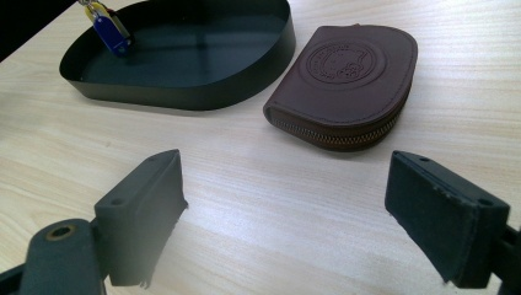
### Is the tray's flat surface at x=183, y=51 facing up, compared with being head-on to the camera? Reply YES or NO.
YES

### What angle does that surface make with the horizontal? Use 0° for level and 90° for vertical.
2°

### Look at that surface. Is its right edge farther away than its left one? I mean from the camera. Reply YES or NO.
NO

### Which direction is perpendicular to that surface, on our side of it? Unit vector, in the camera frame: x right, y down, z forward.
[-0.29, -0.54, -0.79]

